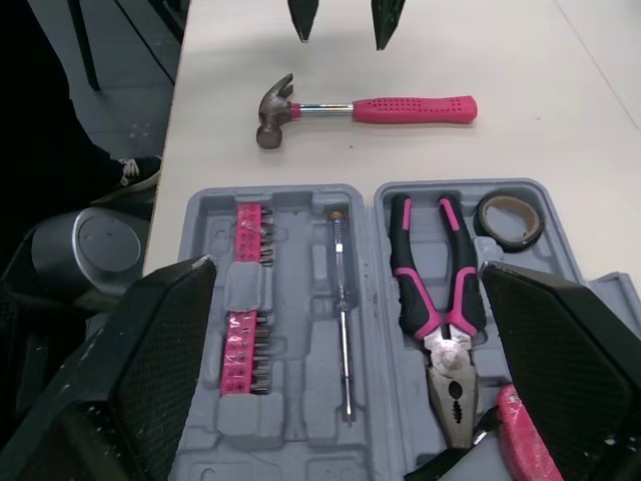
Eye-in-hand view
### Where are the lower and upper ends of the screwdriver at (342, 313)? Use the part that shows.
(350, 424) and (335, 211)

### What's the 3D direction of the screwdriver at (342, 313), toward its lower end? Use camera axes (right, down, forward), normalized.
[0.04, 0.86, -0.51]

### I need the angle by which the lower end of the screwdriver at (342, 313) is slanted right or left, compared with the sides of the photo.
Right by 4°

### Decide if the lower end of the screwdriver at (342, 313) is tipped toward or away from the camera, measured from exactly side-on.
Toward

